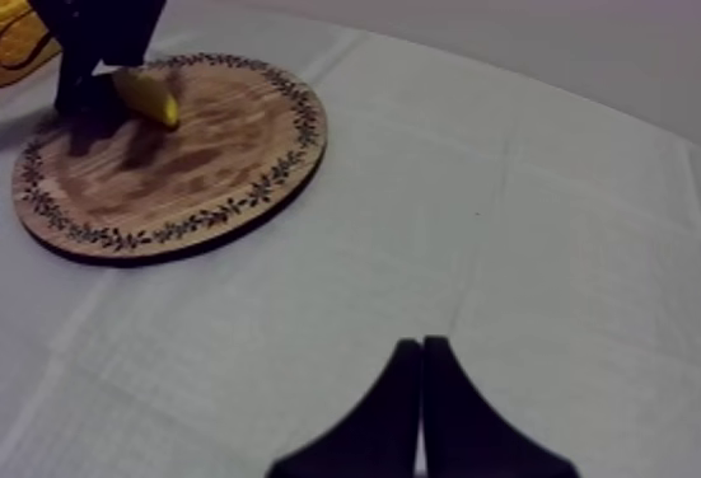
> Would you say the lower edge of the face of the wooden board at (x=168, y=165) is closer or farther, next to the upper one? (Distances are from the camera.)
Closer
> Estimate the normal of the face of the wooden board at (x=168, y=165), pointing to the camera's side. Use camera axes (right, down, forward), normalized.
(0.06, -0.69, -0.72)
